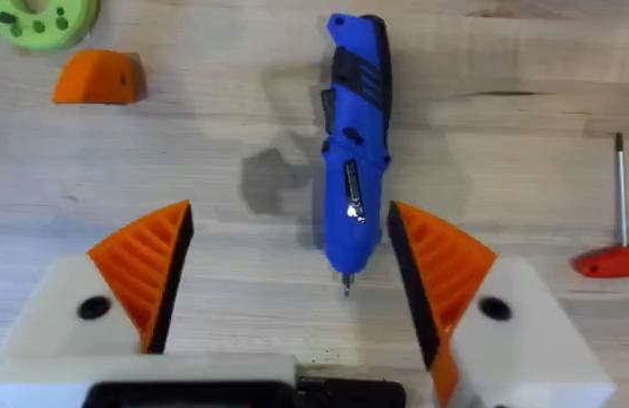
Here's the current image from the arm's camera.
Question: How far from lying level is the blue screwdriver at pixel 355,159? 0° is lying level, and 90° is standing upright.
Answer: 3°

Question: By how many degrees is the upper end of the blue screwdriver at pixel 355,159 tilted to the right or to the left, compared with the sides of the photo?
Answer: right by 4°

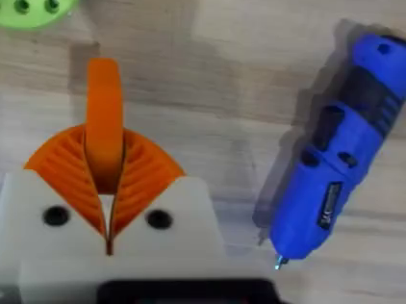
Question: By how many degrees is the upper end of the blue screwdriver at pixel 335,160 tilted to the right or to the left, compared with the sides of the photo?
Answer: right by 26°

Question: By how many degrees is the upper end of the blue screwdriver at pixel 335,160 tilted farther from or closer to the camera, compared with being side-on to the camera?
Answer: closer by 24°

